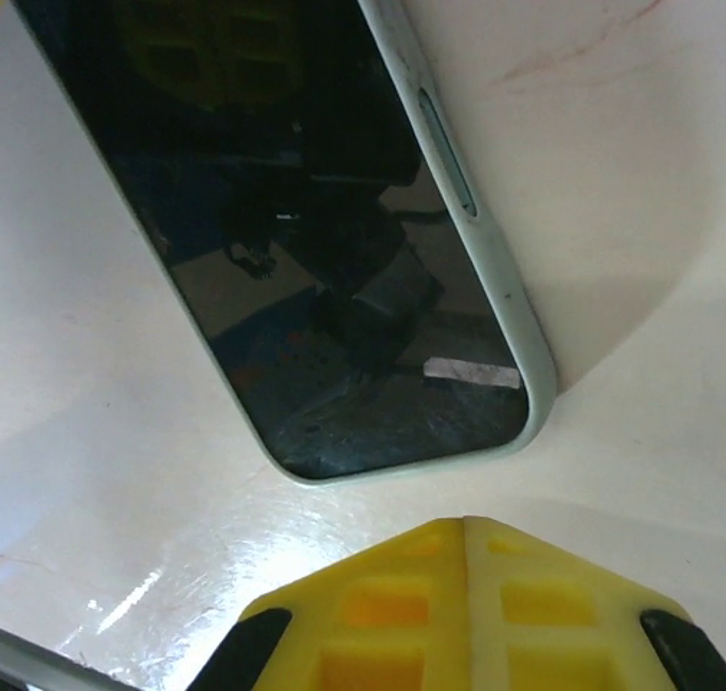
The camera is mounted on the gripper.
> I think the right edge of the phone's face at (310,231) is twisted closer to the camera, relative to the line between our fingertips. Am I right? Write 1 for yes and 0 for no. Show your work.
Normal (right, down, forward): [-0.50, 0.35, -0.79]
Line between the fingertips: [0.98, 0.01, -0.17]
Result: 1
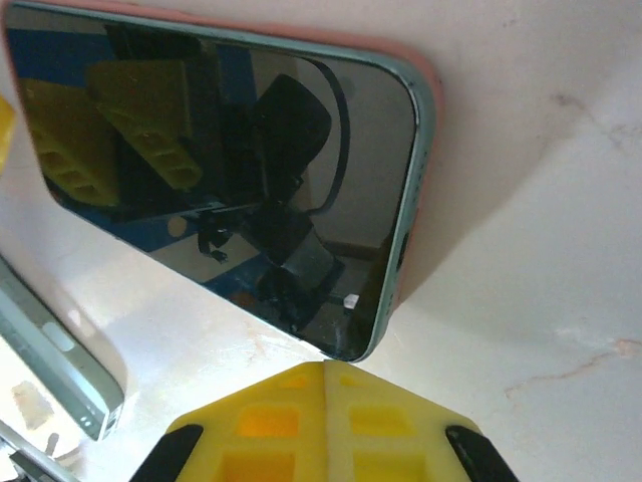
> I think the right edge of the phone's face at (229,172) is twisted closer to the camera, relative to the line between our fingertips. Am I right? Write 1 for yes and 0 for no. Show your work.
Normal (right, down, forward): [-0.49, 0.36, -0.79]
Line between the fingertips: [1.00, 0.01, 0.00]
Result: 1
